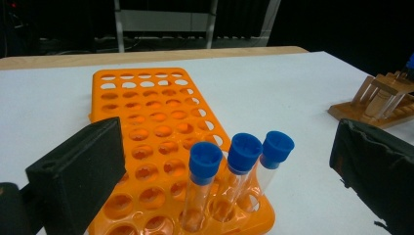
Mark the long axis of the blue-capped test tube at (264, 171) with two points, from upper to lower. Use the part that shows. (284, 134) and (243, 209)
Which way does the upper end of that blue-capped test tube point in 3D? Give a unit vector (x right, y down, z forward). x=0.16, y=-0.77, z=-0.62
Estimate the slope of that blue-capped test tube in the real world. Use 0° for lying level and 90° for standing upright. 89°
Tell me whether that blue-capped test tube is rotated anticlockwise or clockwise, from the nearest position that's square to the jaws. clockwise
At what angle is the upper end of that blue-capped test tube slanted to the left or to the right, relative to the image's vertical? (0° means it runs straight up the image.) right by 28°
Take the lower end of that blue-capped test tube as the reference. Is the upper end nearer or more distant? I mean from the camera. nearer
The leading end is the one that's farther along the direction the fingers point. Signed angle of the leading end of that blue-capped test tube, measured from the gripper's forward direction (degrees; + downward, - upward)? 69
